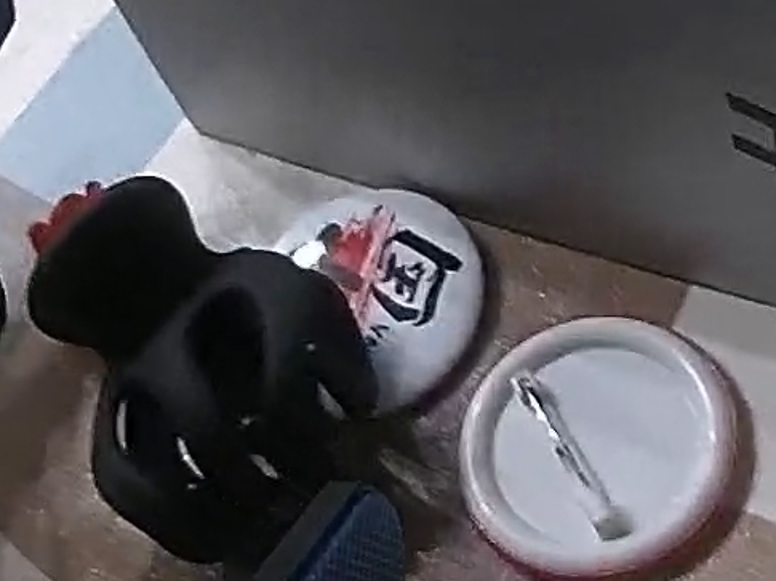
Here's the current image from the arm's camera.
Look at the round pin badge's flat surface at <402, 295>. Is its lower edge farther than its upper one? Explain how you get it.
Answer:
Normal (right, down, forward): [-0.30, -0.47, -0.83]
Result: no
